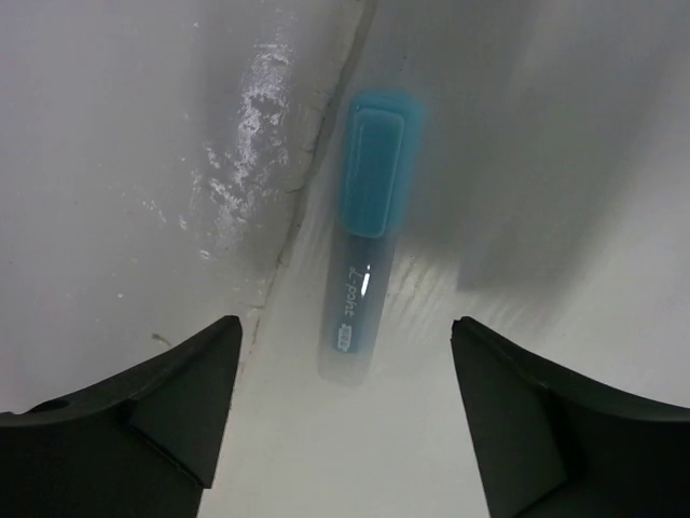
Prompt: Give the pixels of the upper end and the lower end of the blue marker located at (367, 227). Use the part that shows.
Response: (391, 92) and (344, 355)

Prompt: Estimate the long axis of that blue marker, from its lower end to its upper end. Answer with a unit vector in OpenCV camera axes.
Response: x=0.13, y=-0.84, z=-0.53

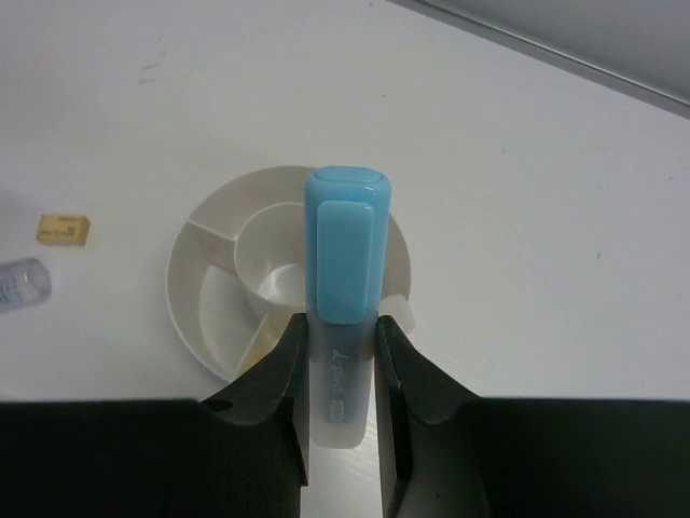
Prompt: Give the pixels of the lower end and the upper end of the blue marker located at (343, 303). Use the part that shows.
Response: (340, 447) and (346, 166)

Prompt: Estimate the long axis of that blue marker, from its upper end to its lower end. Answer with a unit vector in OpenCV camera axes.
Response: x=-0.02, y=0.84, z=0.54

